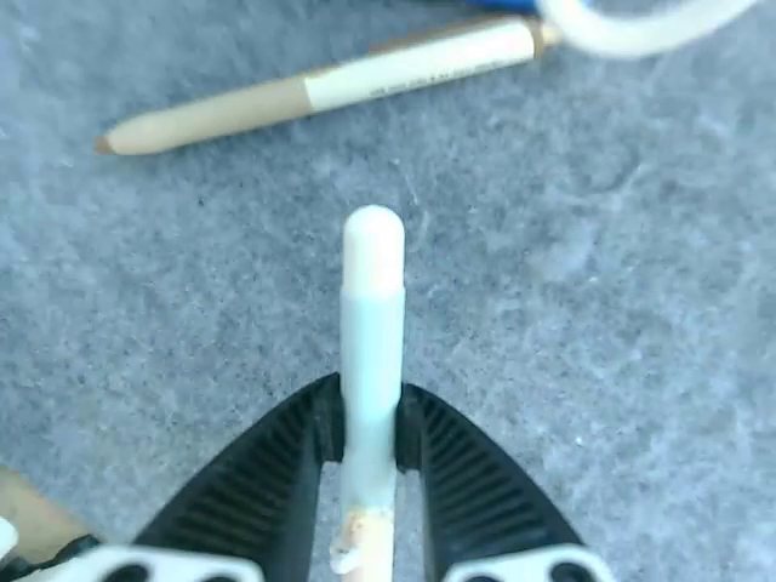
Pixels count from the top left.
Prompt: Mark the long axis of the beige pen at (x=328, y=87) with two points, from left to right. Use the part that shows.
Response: (x=95, y=151) and (x=555, y=24)

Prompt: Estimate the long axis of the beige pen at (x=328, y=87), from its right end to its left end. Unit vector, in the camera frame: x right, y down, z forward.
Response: (-0.96, 0.22, 0.14)

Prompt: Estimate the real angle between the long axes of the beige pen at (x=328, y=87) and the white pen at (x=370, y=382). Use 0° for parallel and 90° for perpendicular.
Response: 74°

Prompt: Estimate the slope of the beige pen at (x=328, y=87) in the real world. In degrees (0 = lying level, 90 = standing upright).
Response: 1°

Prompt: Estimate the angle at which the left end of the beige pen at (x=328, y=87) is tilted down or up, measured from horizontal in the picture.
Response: 15° down

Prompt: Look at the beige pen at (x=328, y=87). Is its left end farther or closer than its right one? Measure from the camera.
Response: farther

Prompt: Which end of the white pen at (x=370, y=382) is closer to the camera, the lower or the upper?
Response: the upper end

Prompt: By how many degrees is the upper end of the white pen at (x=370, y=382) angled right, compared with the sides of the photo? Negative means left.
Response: 1

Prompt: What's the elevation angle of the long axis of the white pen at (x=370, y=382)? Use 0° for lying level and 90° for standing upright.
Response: 8°

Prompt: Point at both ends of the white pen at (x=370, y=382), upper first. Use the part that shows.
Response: (x=374, y=206) and (x=366, y=581)

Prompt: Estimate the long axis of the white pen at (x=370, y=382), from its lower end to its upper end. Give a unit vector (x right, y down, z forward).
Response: (0.03, -0.96, -0.27)

